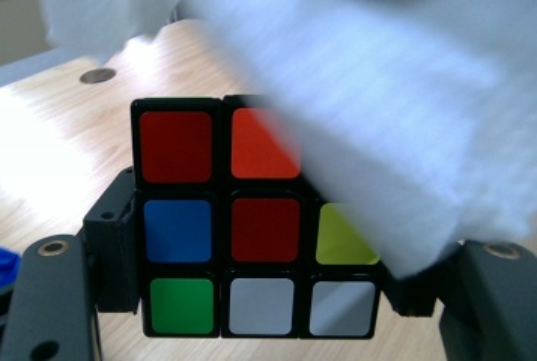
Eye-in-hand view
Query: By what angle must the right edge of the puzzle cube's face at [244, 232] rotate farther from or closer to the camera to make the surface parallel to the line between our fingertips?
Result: turn it 2 degrees farther from the camera
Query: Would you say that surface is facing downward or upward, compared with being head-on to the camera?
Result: downward
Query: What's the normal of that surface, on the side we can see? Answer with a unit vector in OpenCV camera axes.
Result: x=0.12, y=0.17, z=-0.98
